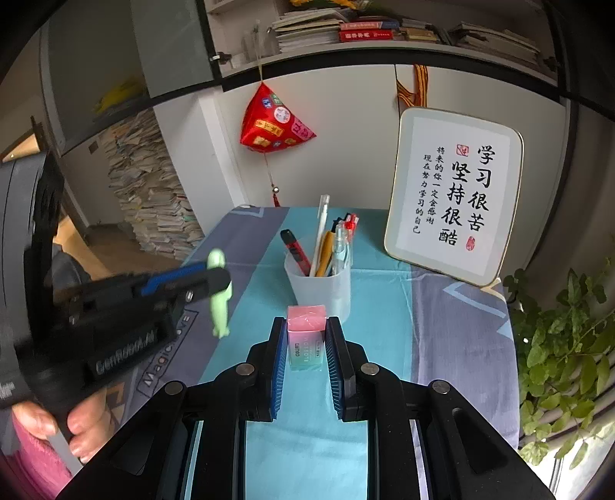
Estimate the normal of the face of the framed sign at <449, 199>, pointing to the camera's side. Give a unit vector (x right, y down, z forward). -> x=-0.59, y=0.22, z=-0.78
